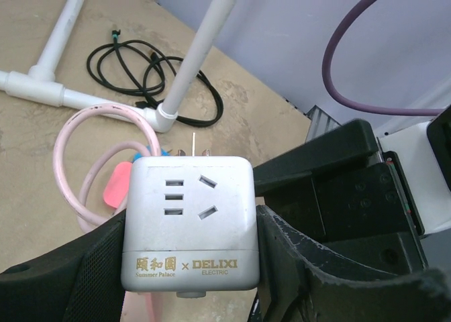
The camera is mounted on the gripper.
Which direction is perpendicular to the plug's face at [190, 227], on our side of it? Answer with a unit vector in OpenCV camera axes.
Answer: (0.08, -0.43, -0.90)
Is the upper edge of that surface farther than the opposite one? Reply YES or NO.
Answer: YES
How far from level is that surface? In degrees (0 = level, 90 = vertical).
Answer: 26 degrees.
